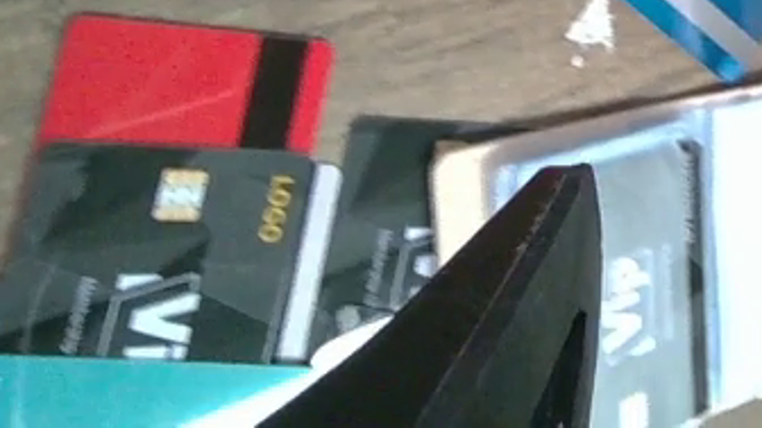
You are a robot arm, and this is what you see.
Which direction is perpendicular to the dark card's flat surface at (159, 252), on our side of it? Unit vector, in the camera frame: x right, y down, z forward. (0.26, 0.30, -0.92)
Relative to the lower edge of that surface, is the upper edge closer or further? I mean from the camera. Closer
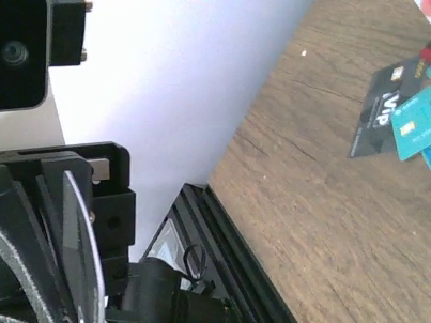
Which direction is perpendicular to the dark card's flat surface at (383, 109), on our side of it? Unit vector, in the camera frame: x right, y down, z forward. (-0.84, -0.34, -0.43)
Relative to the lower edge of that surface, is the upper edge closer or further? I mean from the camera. Further
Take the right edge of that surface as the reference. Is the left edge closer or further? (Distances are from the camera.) Further
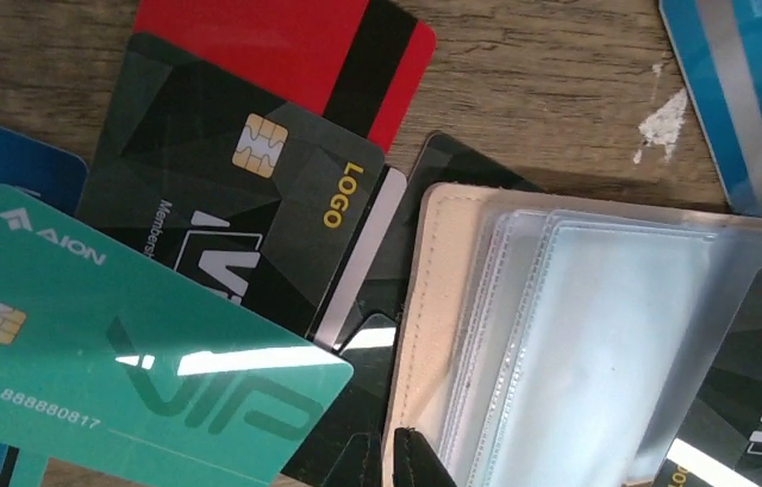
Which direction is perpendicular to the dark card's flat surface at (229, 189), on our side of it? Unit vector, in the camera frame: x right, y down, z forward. (0.29, 0.27, -0.92)
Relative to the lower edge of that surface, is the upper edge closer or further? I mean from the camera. Closer
